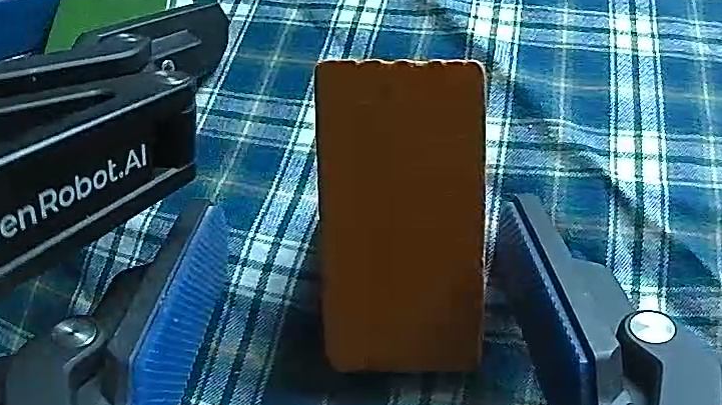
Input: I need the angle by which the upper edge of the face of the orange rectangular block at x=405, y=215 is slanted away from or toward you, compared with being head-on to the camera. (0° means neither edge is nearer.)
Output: Toward by 14 degrees.
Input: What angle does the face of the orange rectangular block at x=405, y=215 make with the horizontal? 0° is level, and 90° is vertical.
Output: 40 degrees.
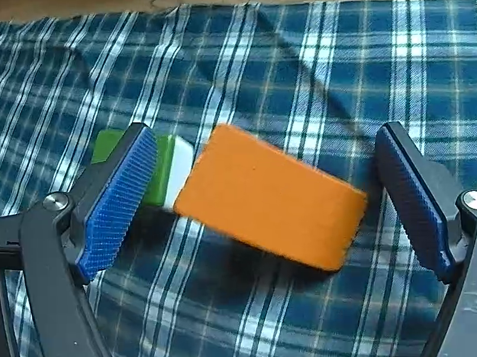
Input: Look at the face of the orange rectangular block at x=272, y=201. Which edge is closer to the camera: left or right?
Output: Left.
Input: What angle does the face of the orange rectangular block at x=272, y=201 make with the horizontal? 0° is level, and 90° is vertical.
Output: 43 degrees.
